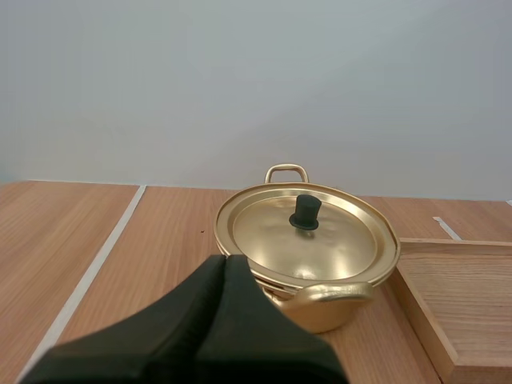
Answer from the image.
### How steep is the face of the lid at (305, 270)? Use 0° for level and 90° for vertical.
1°.

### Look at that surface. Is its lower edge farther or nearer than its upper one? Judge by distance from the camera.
Nearer.

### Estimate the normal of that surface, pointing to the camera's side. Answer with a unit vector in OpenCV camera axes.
[0.05, -0.89, -0.46]

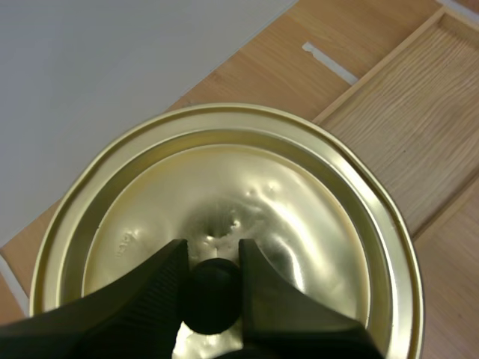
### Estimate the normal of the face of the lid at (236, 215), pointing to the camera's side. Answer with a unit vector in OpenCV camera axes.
[-0.12, -0.17, -0.98]

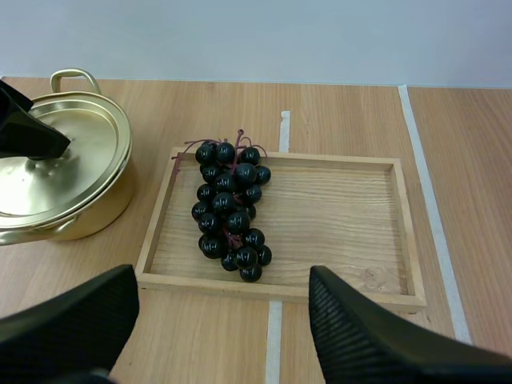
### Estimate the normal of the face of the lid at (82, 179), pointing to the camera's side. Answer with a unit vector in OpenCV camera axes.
[-0.04, -0.55, -0.84]

